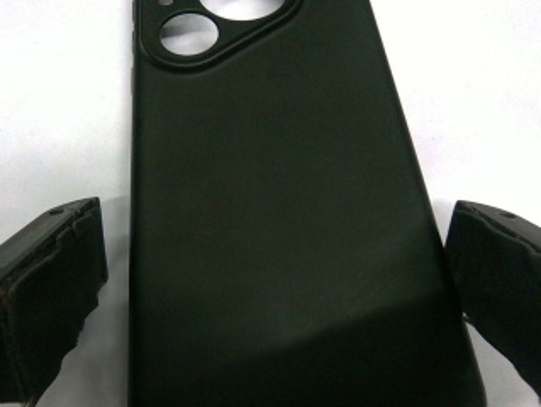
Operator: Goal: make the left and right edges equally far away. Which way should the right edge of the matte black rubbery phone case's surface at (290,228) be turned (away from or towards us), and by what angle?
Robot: Turn it towards us by 7 degrees
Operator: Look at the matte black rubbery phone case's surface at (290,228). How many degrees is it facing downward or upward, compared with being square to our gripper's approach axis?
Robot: Upward by 36 degrees
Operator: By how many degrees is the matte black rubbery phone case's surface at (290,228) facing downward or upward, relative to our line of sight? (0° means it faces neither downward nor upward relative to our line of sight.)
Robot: Upward by 14 degrees
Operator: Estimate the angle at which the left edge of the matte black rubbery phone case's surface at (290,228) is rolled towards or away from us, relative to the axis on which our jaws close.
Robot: Away from us by 1 degree
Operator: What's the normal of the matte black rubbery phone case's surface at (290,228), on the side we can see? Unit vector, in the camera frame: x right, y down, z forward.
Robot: [0.06, -0.30, -0.95]
